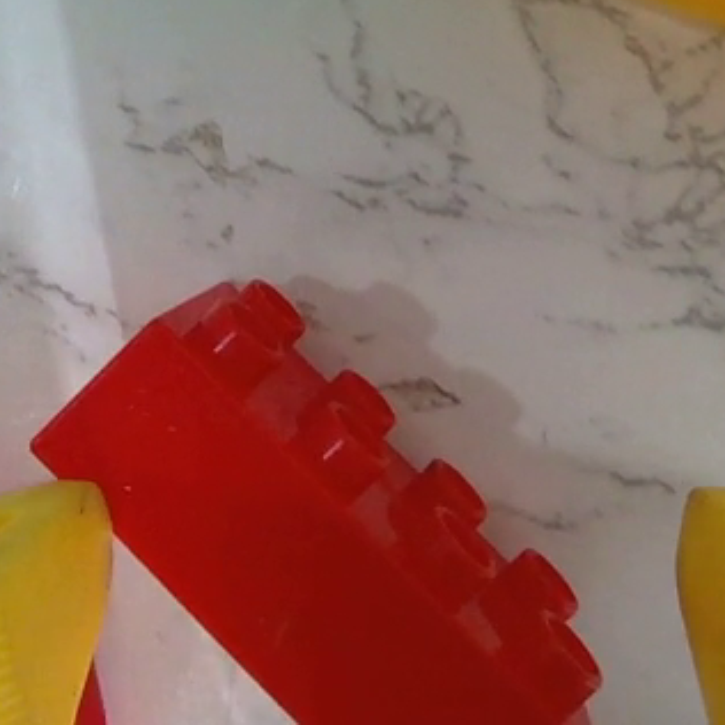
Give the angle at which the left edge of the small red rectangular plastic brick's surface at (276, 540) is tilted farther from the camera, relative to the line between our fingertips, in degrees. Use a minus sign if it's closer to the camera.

6

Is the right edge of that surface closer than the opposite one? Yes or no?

yes

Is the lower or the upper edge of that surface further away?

the lower edge

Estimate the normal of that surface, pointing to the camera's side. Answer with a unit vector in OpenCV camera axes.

(-0.14, 0.20, -0.97)

